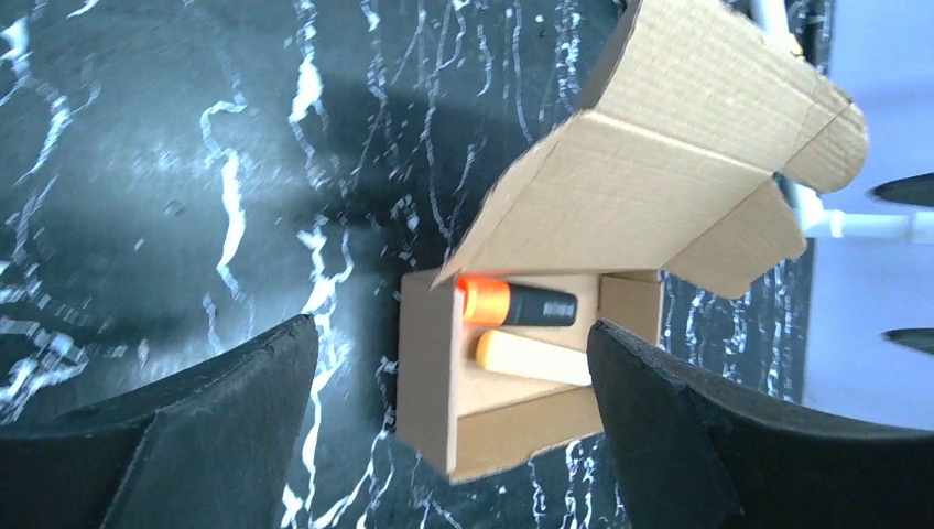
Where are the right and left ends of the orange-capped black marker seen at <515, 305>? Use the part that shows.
<576, 311> and <456, 298>
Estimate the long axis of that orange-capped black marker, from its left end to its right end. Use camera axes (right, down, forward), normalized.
[0.75, 0.13, 0.65]
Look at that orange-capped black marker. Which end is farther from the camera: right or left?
the right end
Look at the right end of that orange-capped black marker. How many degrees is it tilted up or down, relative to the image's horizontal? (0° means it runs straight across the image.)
down by 6 degrees
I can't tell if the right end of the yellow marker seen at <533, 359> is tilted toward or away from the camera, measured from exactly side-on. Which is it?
away from the camera
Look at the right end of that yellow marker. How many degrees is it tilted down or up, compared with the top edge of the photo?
down by 12 degrees
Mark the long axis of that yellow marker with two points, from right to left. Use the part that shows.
<592, 372> and <476, 347>
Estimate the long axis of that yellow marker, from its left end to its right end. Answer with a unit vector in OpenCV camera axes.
[0.70, 0.27, 0.66]
